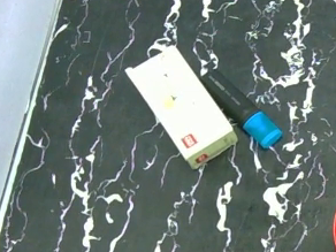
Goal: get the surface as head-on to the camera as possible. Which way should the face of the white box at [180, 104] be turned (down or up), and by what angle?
turn it down by 26°

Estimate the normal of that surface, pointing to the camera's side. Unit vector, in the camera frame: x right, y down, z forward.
x=-0.29, y=-0.38, z=-0.88

